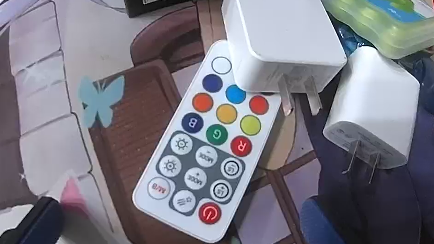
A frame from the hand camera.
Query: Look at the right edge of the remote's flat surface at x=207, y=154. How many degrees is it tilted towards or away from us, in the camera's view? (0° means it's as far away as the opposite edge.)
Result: away by 6°
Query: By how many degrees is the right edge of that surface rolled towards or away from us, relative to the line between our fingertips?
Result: 0°
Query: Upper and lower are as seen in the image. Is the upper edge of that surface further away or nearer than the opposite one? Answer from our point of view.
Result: further away
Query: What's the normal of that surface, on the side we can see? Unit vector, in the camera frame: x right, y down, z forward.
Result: (0.13, -0.29, -0.95)
